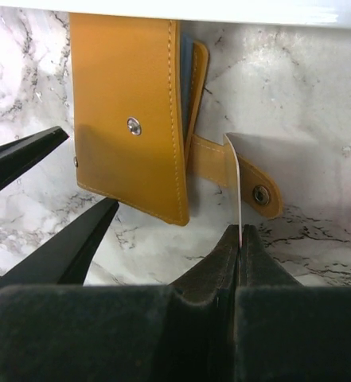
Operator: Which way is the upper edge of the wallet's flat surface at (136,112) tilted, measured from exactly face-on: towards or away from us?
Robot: Towards us
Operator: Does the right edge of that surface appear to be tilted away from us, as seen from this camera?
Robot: No
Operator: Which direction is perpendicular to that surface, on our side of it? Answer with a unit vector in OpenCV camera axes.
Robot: [-0.61, 0.41, -0.68]
